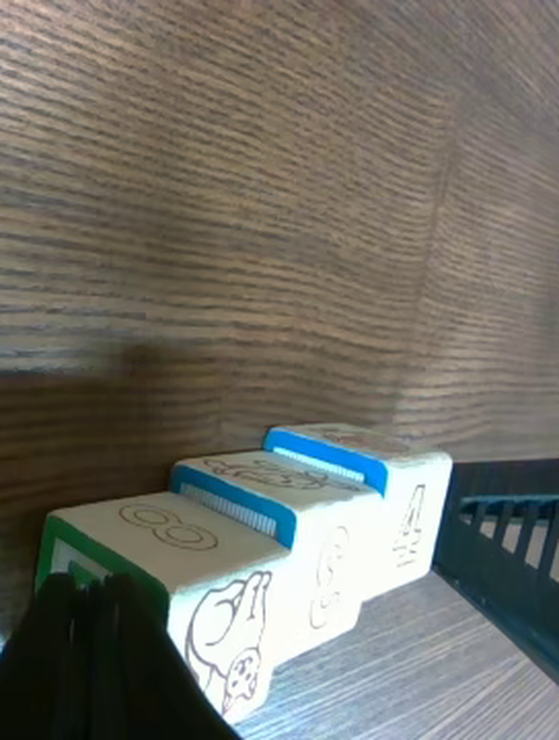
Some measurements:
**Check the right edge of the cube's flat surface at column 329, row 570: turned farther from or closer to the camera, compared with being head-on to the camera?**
Farther

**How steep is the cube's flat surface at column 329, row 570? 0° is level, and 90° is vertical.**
6 degrees

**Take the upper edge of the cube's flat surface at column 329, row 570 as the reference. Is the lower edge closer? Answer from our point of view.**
No

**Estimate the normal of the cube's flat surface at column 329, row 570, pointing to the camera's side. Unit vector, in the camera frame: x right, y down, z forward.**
x=0.85, y=0.11, z=-0.52

